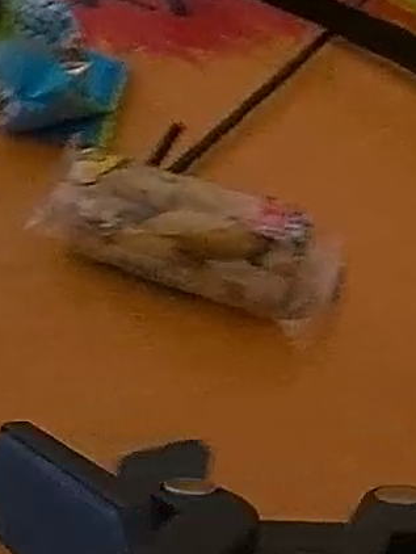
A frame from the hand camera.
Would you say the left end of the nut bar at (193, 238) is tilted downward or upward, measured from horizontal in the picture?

upward

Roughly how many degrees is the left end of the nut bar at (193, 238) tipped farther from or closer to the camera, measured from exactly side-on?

3° farther from the camera

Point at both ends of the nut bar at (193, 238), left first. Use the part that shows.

(43, 191) and (340, 286)

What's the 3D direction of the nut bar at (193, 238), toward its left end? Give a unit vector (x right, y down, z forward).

(-0.95, -0.30, 0.03)

